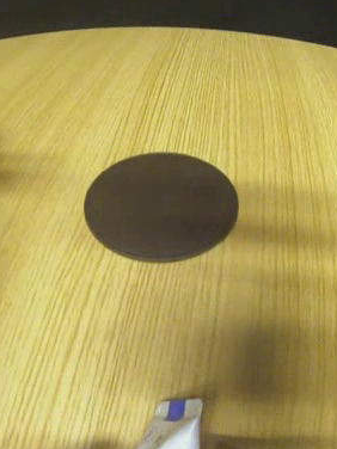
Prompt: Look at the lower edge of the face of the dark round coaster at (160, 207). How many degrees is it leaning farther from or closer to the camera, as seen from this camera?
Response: 40 degrees closer

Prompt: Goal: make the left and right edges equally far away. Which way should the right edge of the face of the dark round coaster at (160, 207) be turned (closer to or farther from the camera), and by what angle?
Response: turn it 1 degree closer to the camera

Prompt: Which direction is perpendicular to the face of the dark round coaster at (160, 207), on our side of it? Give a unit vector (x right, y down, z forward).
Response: [0.03, -0.61, -0.79]

